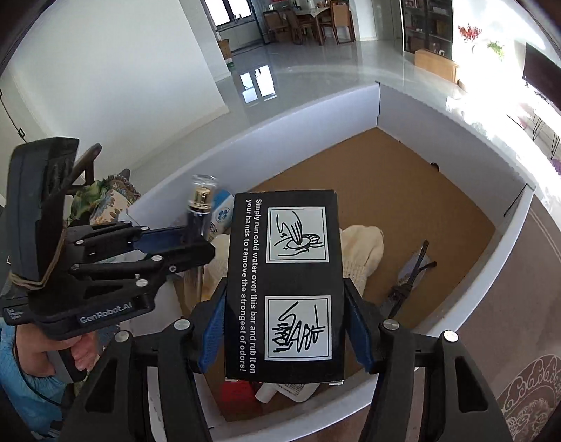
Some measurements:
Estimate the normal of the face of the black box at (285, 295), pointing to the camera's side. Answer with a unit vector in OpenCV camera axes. x=-0.05, y=-0.40, z=-0.92
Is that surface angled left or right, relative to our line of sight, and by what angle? 2 degrees left
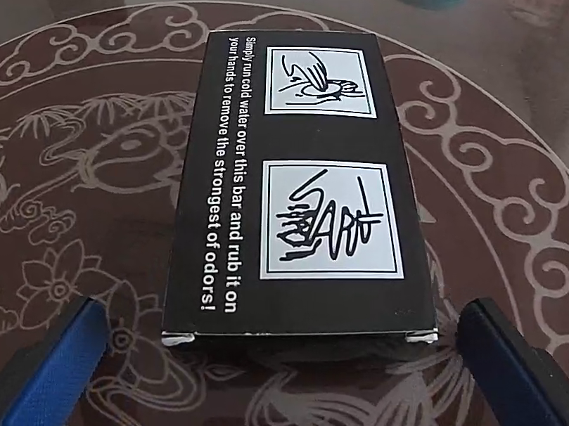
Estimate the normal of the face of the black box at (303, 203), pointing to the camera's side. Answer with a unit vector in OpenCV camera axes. x=0.00, y=-0.51, z=-0.86
